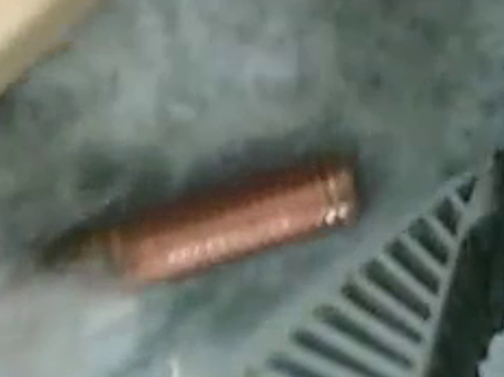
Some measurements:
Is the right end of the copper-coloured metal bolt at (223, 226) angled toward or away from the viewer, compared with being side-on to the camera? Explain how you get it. Ends: right (357, 185); left (75, 271)
Axis, left to right (right, down, forward): x=0.89, y=-0.27, z=-0.36
Result: Toward
